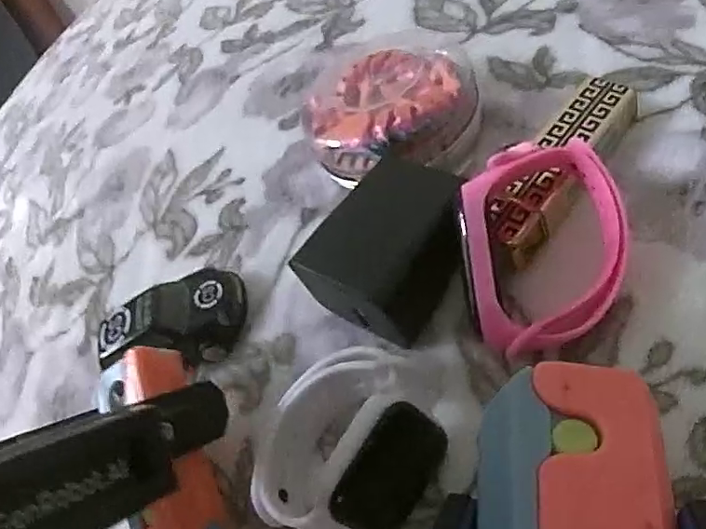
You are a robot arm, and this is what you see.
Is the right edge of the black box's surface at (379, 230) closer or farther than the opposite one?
closer

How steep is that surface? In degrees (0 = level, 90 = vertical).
5°

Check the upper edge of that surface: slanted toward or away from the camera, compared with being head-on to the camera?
away

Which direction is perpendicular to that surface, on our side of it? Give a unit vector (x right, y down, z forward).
(-0.37, -0.57, -0.73)

